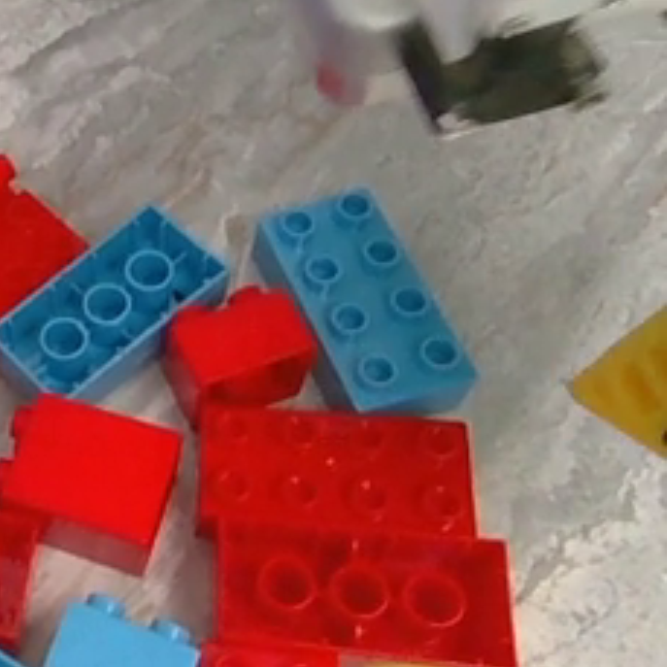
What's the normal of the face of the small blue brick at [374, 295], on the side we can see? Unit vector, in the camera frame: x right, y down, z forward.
[0.12, -0.44, -0.89]
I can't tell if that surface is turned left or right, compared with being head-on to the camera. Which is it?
right
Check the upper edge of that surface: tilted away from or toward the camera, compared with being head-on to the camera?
away
